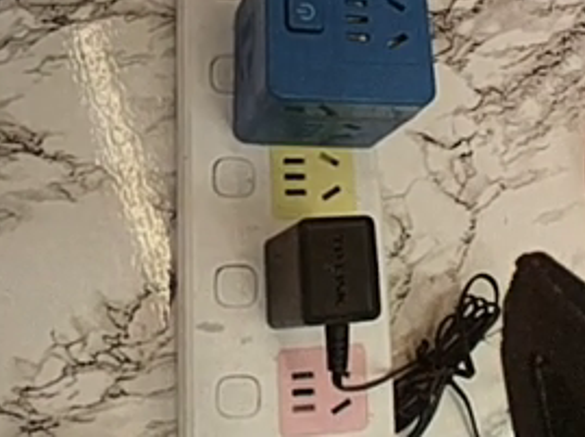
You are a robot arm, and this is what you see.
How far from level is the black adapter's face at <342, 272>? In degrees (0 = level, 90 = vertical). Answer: 6°.
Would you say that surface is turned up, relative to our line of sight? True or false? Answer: True.
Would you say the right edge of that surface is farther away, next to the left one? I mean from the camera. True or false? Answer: True.
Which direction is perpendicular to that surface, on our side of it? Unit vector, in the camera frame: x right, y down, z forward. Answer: x=0.20, y=-0.24, z=-0.95
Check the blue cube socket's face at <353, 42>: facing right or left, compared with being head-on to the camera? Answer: Right.
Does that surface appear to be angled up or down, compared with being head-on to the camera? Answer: Up.
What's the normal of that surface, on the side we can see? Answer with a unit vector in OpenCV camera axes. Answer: x=0.26, y=-0.13, z=-0.96
